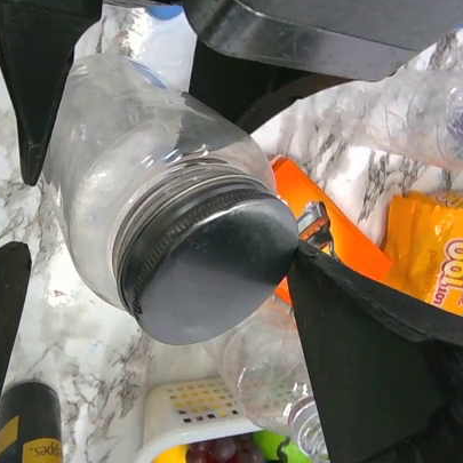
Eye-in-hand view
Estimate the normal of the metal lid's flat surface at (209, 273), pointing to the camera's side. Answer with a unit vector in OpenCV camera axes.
x=0.48, y=0.53, z=-0.70
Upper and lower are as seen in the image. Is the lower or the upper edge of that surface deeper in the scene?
lower
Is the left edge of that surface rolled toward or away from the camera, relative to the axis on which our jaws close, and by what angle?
toward by 22 degrees
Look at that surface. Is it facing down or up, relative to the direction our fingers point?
up
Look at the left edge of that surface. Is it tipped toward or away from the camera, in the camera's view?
toward
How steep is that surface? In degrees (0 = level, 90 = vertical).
15 degrees
